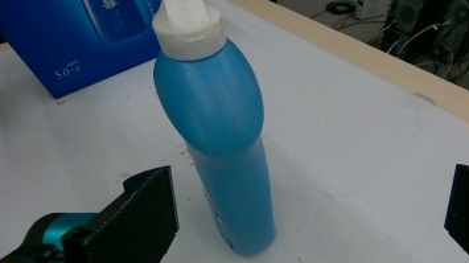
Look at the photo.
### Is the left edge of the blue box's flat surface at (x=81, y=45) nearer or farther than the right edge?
Nearer.

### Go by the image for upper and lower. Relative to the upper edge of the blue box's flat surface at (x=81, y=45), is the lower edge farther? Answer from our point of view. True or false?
True.

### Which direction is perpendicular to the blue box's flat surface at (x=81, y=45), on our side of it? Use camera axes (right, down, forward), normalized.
x=0.55, y=0.52, z=-0.66

